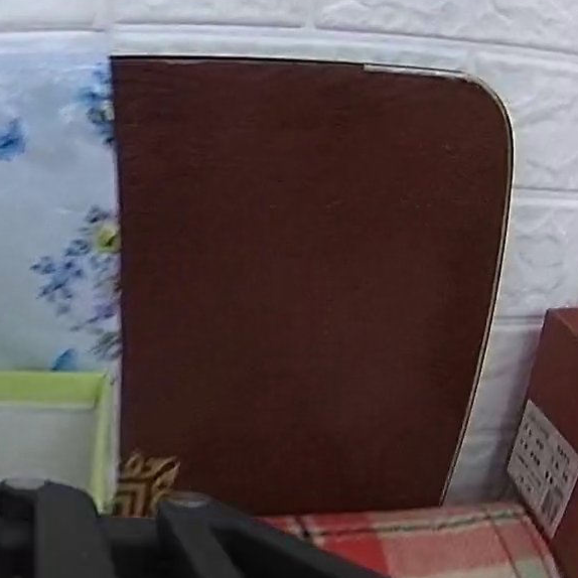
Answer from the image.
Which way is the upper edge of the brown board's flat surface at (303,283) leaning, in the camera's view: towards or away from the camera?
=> Towards the camera.
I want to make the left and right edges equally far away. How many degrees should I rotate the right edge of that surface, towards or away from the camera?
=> Turn it towards the camera by 16 deg.
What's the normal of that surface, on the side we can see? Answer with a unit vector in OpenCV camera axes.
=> x=0.24, y=0.36, z=-0.90
